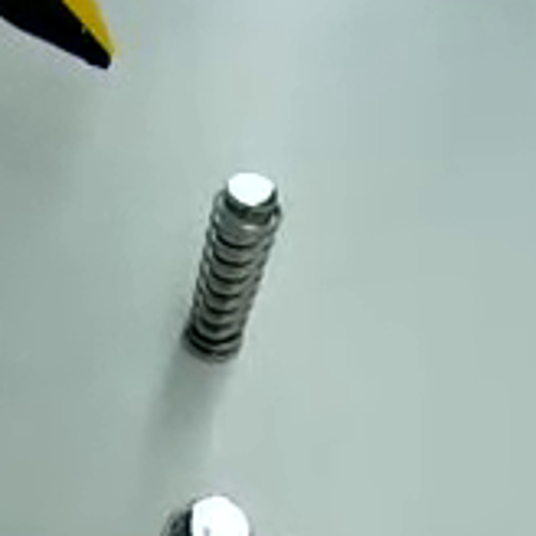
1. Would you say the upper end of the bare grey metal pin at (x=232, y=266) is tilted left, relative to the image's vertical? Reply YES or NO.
NO
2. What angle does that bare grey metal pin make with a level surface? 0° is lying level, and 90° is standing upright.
89°
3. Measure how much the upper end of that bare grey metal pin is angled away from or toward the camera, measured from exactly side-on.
Toward by 47°
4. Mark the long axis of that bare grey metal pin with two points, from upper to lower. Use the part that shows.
(x=255, y=173) and (x=209, y=359)
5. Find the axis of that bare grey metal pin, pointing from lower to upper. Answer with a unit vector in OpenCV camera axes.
(0.21, -0.67, -0.71)
